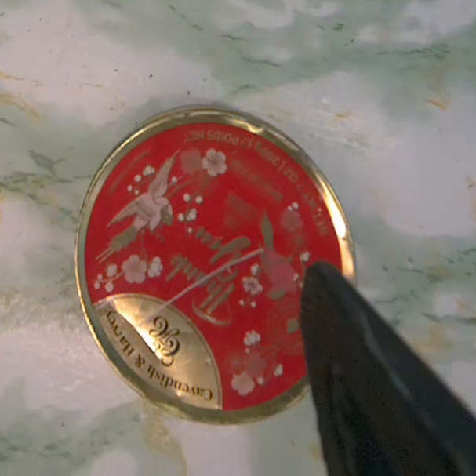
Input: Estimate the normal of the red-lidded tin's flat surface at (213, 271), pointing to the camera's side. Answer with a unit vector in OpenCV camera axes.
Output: (0.12, 0.26, -0.96)
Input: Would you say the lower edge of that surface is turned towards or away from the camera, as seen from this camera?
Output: Away
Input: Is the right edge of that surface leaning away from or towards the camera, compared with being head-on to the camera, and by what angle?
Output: Away by 5°
